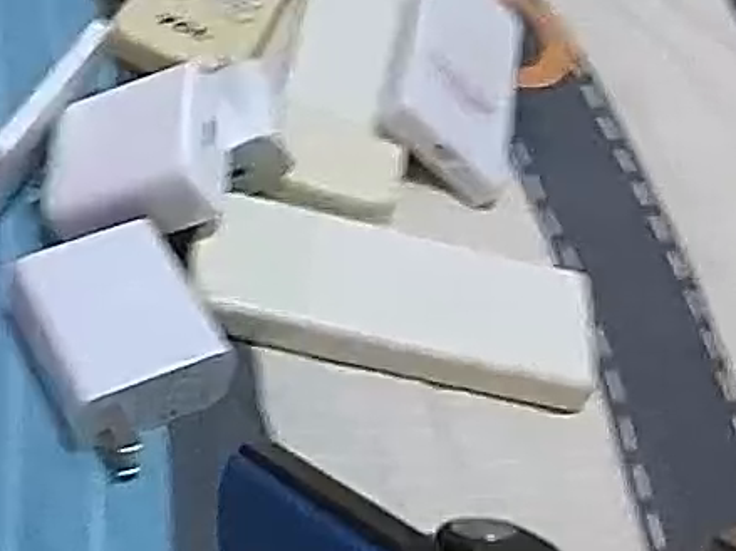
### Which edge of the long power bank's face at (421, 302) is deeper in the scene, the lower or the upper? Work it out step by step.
Normal (right, down, forward): [0.27, -0.64, -0.72]
Result: The upper edge.

